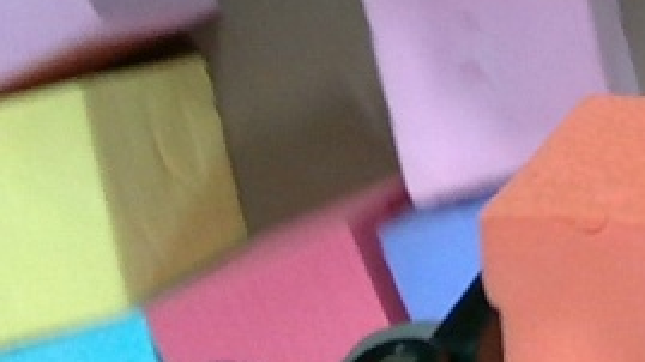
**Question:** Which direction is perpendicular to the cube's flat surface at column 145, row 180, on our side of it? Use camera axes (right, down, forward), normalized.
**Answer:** (0.86, -0.19, -0.47)

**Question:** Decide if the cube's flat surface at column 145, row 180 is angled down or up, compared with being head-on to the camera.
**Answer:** up

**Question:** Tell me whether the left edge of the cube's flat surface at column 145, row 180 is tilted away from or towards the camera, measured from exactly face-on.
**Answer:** towards the camera

